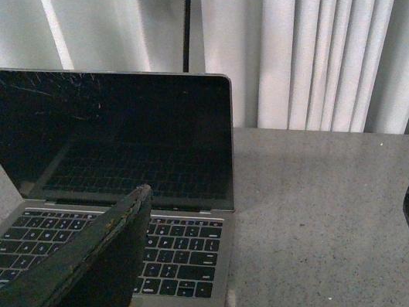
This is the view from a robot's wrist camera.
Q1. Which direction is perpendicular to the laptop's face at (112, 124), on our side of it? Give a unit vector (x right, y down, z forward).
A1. x=-0.16, y=0.68, z=-0.71

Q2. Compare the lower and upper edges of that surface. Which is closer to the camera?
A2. the upper edge

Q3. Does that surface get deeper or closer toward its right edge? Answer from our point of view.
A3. closer

